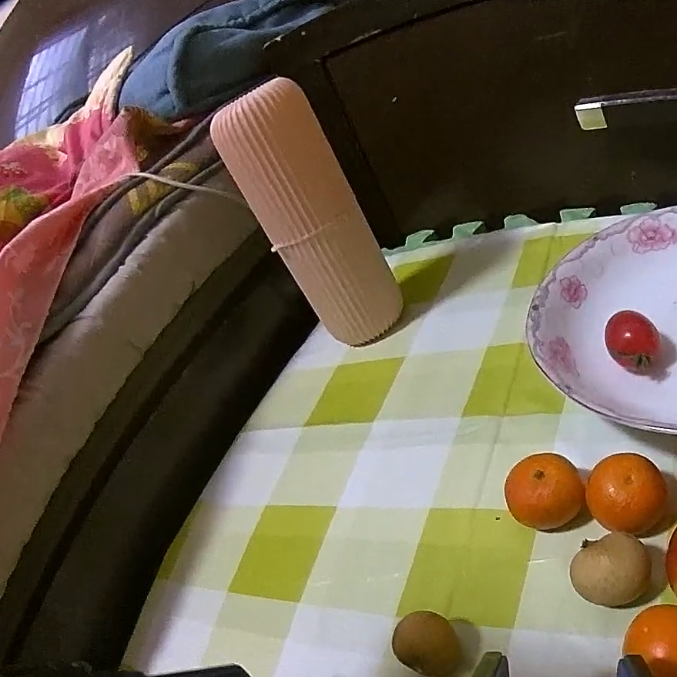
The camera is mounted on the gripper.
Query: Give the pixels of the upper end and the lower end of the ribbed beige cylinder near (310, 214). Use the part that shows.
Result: (247, 92) and (378, 338)
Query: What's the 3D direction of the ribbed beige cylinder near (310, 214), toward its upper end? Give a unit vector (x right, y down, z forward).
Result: [-0.47, -0.74, -0.48]
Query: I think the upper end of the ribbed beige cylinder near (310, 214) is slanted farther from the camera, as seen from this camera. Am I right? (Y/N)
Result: N
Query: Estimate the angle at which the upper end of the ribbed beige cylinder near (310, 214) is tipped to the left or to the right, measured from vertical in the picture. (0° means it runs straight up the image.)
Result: 28° left.
